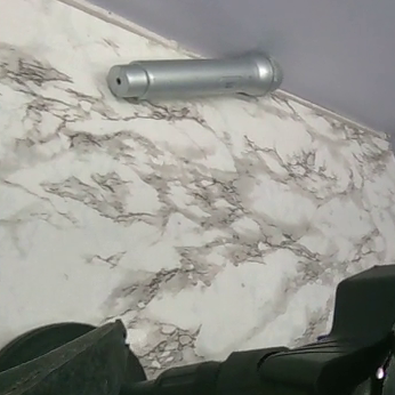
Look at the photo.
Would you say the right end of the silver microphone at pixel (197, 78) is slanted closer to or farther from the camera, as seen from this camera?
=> Farther.
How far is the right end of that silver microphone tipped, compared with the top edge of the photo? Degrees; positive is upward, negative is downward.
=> 4
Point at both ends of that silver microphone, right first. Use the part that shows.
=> (282, 72) and (108, 84)
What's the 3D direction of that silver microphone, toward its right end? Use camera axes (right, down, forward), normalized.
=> (0.68, -0.25, 0.69)
